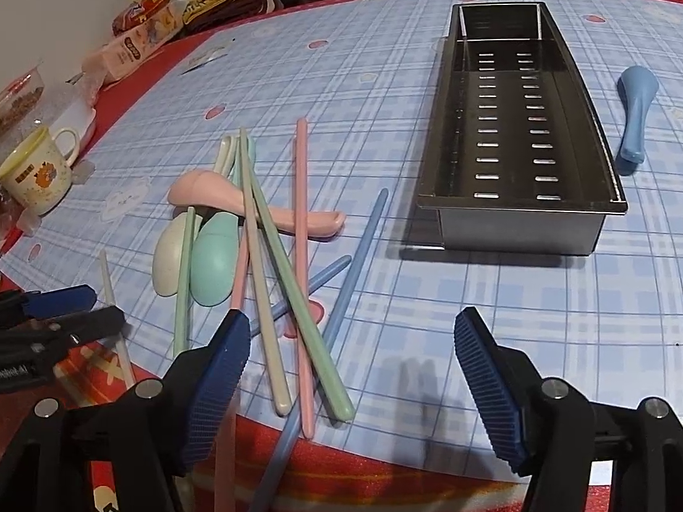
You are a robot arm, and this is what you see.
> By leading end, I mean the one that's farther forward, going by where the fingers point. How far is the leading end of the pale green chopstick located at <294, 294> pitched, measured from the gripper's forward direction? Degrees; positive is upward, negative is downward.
24
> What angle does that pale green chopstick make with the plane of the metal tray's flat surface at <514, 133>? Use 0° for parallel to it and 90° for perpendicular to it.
1°
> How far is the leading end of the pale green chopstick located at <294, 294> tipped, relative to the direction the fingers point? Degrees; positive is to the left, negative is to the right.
24
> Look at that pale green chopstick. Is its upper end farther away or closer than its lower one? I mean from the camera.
farther away
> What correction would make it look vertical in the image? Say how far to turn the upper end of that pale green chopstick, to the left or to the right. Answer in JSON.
{"turn": "right", "degrees": 21}
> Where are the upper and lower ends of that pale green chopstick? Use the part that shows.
<247, 164> and <348, 422>
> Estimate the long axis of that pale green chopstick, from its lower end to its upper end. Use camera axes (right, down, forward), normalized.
[-0.36, -0.65, 0.66]
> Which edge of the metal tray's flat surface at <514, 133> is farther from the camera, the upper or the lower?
the upper edge
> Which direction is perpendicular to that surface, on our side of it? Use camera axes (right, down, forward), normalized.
[-0.28, -0.58, -0.76]
